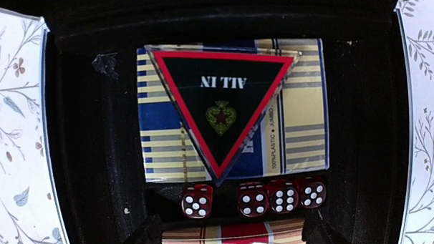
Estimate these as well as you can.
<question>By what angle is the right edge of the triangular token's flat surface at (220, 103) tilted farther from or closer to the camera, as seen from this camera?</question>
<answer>0 degrees.</answer>
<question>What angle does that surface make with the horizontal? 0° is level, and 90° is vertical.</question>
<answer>0 degrees.</answer>
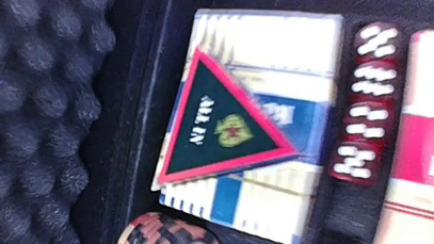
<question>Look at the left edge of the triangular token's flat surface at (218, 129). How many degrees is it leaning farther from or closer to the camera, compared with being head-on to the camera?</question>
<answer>28 degrees farther.</answer>
